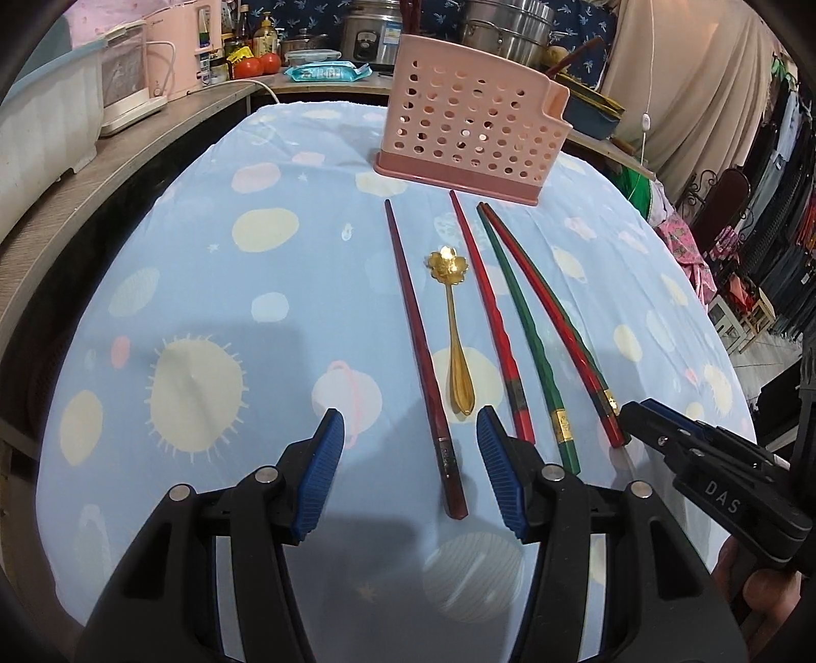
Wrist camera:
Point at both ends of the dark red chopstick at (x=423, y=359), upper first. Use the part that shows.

(x=386, y=199) and (x=459, y=519)

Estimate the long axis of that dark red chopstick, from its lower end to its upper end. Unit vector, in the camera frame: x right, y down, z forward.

[-0.17, -0.82, 0.55]

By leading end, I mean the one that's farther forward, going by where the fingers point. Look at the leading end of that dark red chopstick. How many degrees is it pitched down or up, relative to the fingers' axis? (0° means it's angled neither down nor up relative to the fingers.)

41 deg up

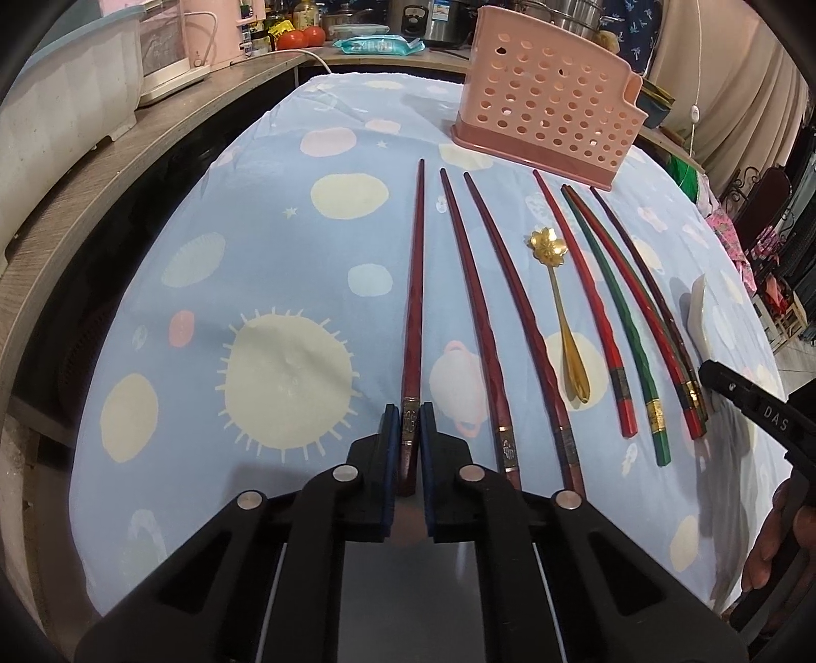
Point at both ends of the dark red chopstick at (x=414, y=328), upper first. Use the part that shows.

(x=421, y=159) and (x=405, y=496)

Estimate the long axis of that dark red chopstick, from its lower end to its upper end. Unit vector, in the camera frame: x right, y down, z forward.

[0.05, -0.85, 0.53]

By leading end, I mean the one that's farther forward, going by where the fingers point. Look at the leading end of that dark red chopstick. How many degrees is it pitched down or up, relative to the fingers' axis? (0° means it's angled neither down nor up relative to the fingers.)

43 deg up

